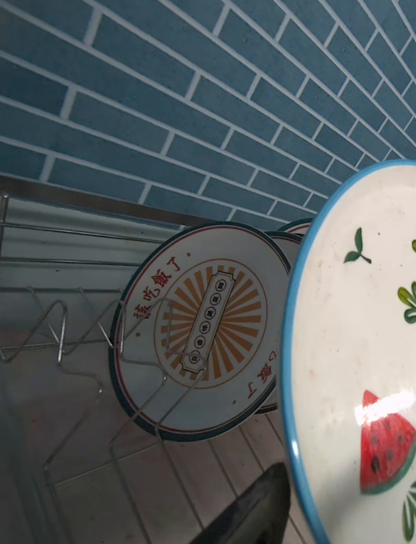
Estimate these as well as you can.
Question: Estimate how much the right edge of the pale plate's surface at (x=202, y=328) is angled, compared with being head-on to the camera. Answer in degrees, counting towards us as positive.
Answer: 42

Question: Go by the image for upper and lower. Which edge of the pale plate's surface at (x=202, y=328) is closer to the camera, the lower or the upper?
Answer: Lower

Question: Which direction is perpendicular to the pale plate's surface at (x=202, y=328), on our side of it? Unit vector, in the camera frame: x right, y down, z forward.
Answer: x=-0.65, y=-0.28, z=-0.71

